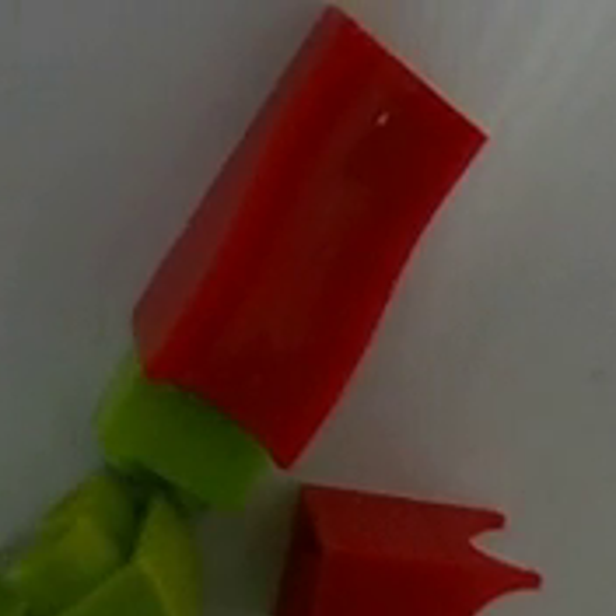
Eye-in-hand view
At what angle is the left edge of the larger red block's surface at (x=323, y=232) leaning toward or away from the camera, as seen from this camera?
Toward by 15°.
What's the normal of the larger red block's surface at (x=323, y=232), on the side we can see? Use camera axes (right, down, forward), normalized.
[0.26, 0.09, -0.96]
